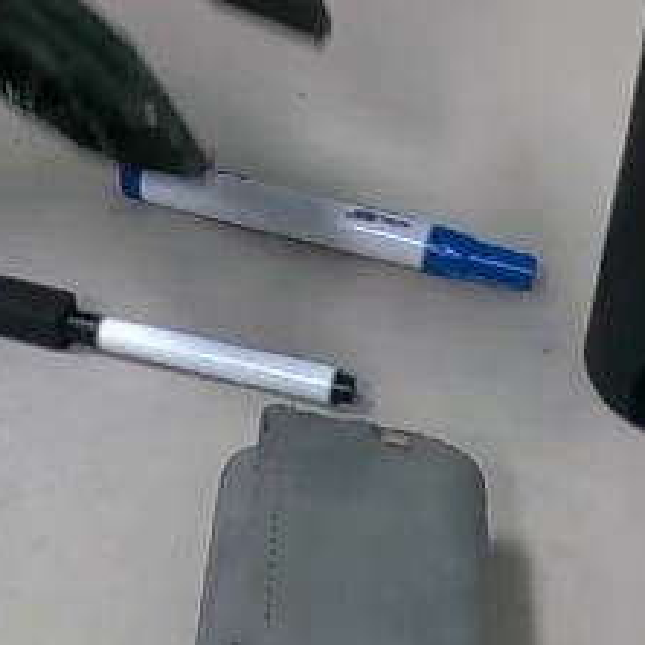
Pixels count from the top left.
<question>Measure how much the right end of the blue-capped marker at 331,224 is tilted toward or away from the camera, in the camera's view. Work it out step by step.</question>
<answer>Ends: right 536,274; left 122,175
Axis, left to right (right, down, forward): (0.93, 0.23, -0.30)
Result: Toward by 19°.</answer>
